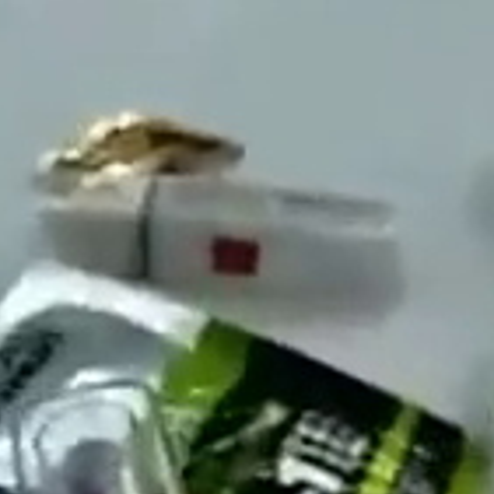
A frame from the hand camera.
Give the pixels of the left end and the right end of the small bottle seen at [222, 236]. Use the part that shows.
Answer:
[38, 225] and [405, 262]
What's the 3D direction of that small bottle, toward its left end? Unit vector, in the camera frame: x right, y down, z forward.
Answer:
x=-0.99, y=-0.11, z=0.00
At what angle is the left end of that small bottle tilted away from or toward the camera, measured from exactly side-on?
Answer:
Away by 2 deg
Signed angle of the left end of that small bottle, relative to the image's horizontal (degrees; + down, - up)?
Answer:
-6
